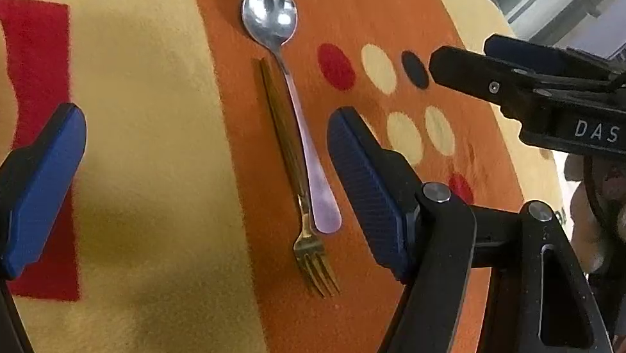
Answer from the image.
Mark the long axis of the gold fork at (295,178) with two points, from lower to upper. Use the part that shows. (322,298) and (264,57)
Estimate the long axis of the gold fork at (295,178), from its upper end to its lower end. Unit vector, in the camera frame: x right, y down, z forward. x=0.26, y=0.96, z=-0.14
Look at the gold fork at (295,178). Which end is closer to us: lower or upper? Lower
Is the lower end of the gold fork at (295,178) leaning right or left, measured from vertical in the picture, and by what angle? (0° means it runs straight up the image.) 14 degrees right
